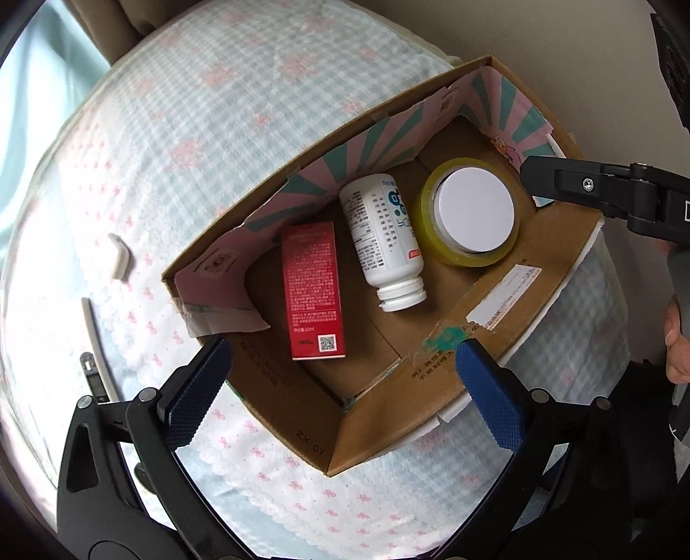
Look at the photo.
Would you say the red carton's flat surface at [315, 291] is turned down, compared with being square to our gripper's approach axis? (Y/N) N
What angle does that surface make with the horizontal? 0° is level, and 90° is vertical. 1 deg
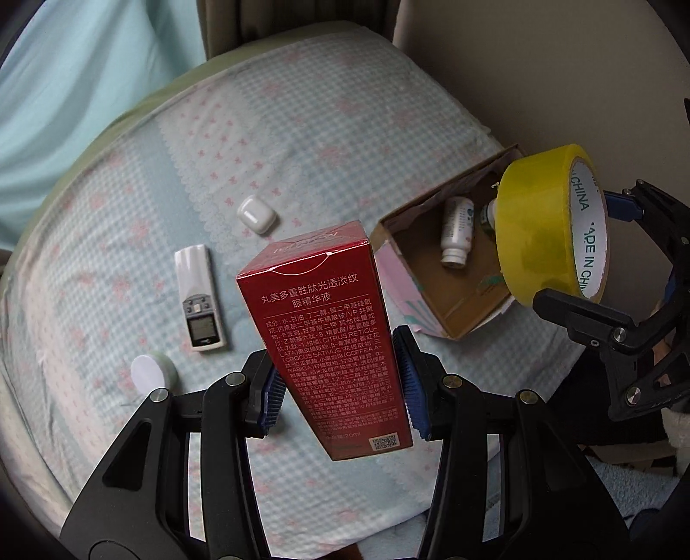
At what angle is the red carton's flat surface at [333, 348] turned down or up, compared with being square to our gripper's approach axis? down by 3 deg
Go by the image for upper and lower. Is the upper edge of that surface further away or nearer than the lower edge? nearer
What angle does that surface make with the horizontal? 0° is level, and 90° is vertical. 28 deg
